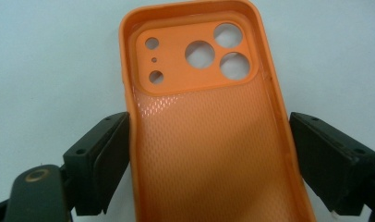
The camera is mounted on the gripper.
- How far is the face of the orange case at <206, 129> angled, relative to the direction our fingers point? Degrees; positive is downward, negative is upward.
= -32
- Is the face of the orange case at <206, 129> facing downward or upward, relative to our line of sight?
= Upward
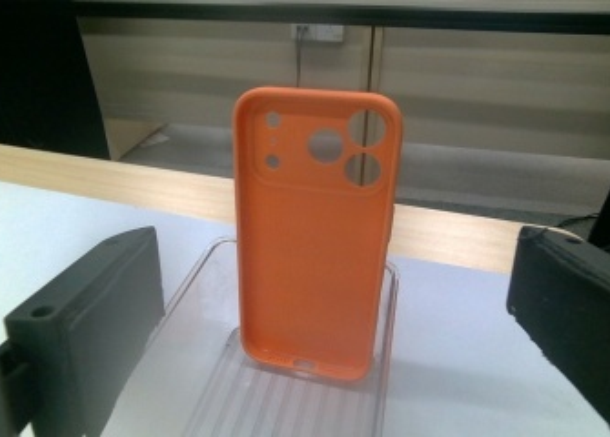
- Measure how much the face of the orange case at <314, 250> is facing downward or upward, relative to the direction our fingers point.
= 5 degrees downward
